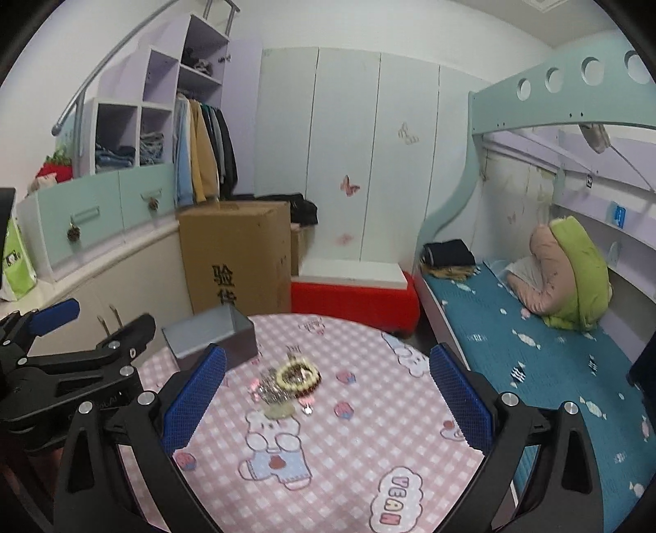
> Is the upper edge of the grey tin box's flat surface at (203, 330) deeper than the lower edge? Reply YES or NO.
YES
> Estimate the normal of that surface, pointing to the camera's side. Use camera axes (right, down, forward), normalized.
[0.08, -0.92, -0.38]
